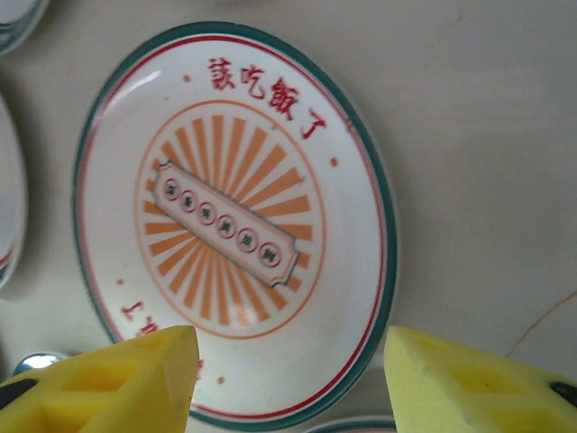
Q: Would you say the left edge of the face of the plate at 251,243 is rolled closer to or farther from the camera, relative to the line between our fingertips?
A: Farther.
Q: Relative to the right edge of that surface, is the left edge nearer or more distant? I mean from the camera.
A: More distant.
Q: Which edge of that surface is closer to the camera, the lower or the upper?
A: Upper.
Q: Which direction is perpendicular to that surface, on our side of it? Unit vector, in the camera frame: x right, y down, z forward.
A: [-0.49, 0.13, -0.87]
